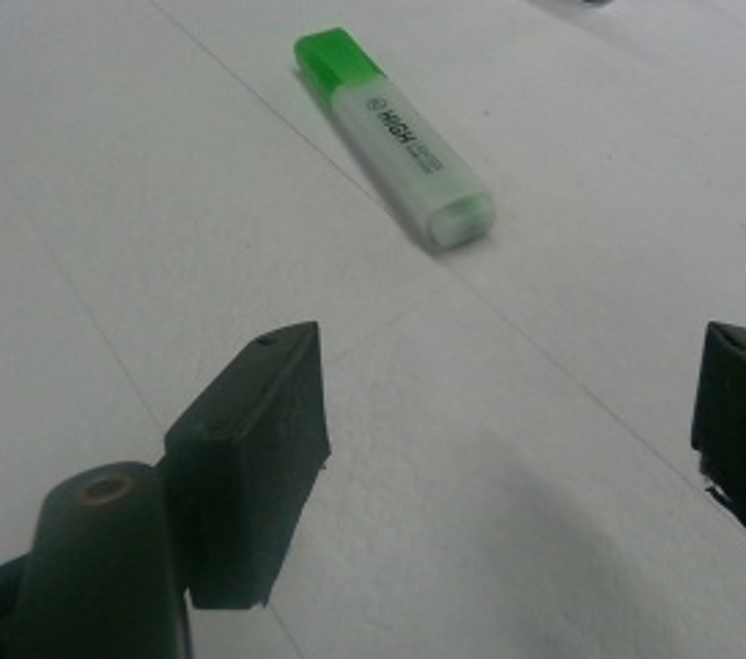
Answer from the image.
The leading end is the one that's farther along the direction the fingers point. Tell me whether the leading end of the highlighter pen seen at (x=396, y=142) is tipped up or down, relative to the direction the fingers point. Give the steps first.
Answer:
Ends: upper (x=309, y=31); lower (x=474, y=240)
Axis, lower to upper (right, down, forward): (-0.42, -0.72, 0.55)
Fingers: (0.13, -0.31, 0.94)
Result: Up.
